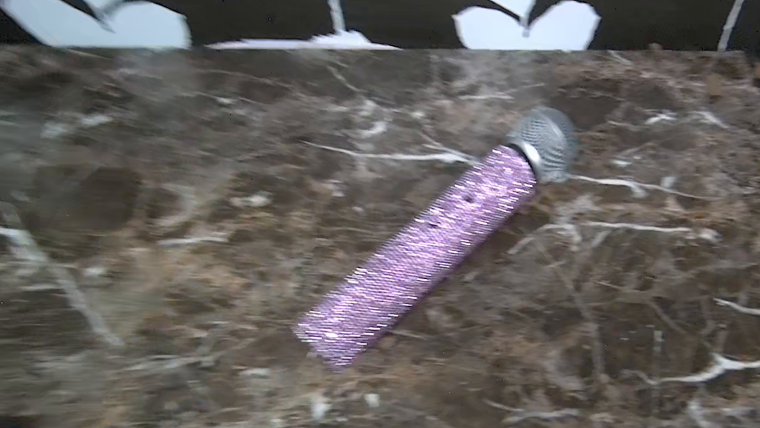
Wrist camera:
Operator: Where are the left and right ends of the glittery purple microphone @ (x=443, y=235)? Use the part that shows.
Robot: (x=315, y=354) and (x=568, y=118)
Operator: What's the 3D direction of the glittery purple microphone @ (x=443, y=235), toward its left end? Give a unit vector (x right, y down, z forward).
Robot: (-0.74, 0.62, -0.26)
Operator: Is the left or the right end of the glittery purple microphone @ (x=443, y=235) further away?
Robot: The right end.
